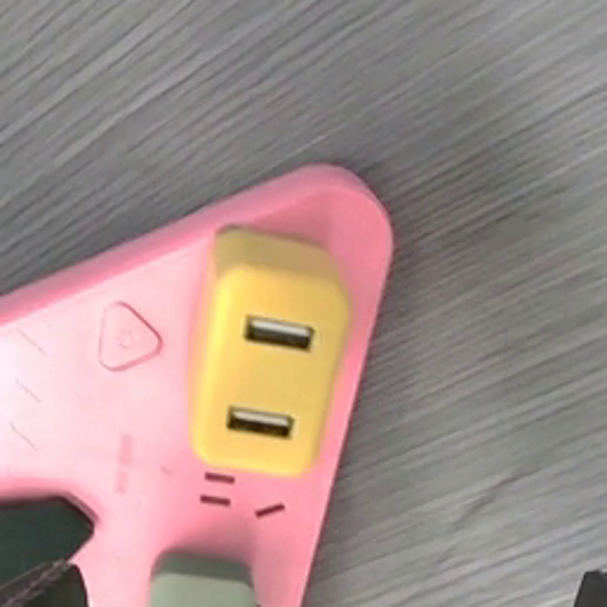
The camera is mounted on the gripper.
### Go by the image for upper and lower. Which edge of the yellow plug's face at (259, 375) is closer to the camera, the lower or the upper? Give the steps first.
Normal (right, down, forward): [0.01, 0.22, -0.97]
Result: the upper edge

